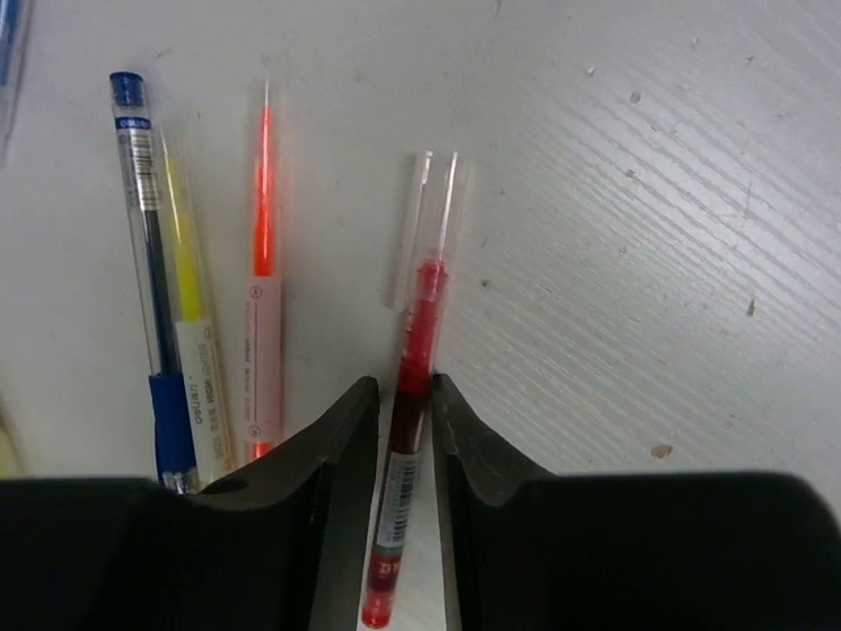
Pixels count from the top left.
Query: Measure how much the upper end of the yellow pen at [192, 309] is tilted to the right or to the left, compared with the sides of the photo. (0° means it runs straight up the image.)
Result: 8 deg left
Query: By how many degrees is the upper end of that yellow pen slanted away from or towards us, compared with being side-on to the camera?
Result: 0 deg
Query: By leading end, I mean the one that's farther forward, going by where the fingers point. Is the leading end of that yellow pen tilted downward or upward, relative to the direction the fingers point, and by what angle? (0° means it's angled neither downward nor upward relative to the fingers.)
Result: 44 deg up
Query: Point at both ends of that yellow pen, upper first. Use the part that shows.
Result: [168, 128] and [217, 482]
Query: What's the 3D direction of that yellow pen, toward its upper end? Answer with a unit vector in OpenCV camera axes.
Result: [-0.11, -0.99, -0.06]
